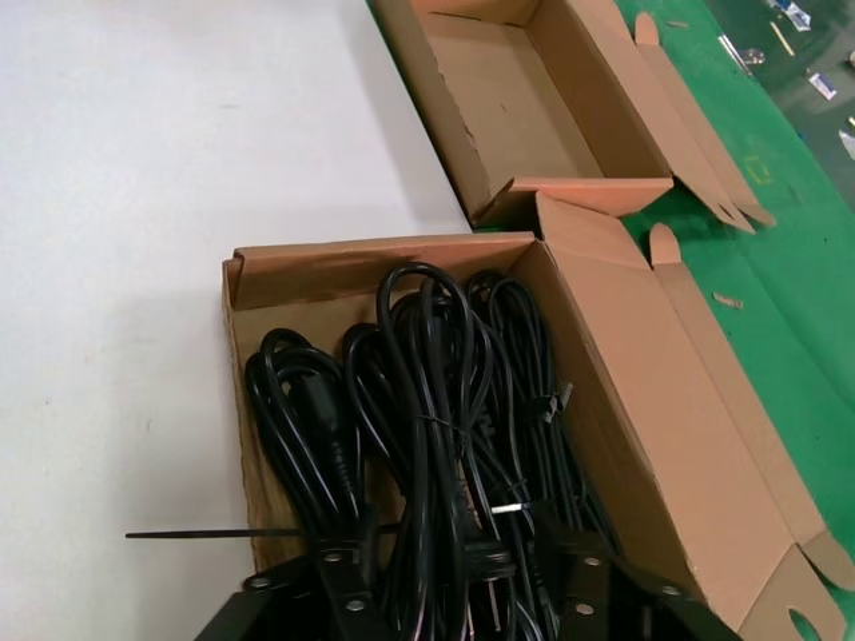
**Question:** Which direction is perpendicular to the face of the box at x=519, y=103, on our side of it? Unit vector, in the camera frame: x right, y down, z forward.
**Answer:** x=0.40, y=-0.42, z=-0.81

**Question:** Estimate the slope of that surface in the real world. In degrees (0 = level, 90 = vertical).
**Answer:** 1°

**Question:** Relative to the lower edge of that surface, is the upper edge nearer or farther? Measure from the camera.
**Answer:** Farther

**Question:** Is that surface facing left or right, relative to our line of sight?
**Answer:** Right

